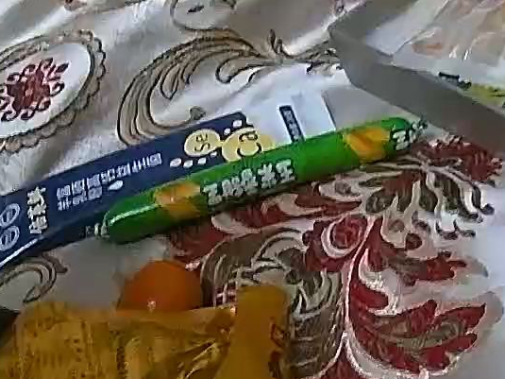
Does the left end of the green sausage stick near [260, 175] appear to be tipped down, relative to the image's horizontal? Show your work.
Ends: left [100, 234]; right [425, 127]
Result: Yes.
